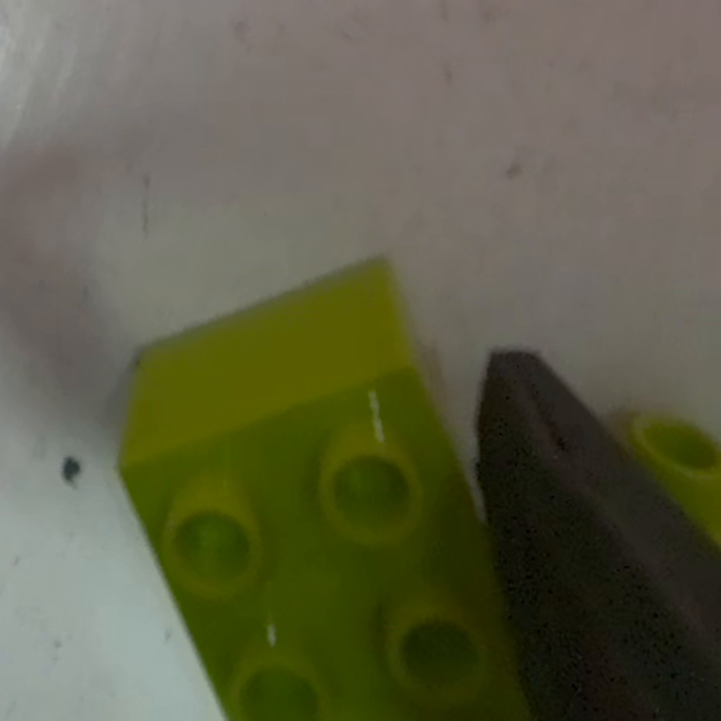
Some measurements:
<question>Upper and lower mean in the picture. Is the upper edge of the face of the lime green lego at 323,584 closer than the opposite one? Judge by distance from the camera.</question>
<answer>yes</answer>
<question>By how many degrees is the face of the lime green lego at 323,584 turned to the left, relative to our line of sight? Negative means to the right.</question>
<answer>-2</answer>
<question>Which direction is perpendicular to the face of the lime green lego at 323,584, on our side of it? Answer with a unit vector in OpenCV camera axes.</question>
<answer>[0.07, 0.41, -0.91]</answer>
